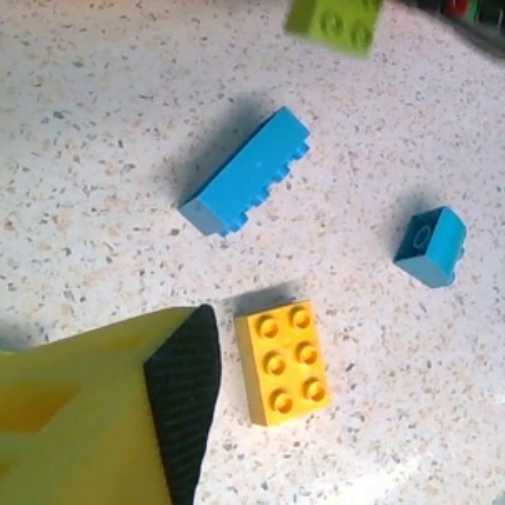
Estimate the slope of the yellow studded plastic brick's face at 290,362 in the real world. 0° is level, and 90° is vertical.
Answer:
2°
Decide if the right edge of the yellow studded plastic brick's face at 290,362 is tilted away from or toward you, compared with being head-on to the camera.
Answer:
away from me
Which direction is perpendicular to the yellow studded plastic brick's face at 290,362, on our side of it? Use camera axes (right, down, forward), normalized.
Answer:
(0.32, -0.12, -0.94)
